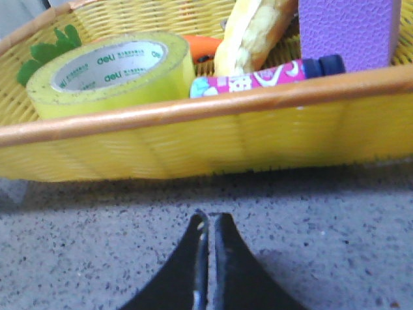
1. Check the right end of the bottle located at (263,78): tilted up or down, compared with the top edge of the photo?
Up.
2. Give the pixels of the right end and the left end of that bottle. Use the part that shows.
(344,62) and (189,91)
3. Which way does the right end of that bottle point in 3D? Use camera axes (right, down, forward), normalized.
(0.97, -0.14, -0.21)
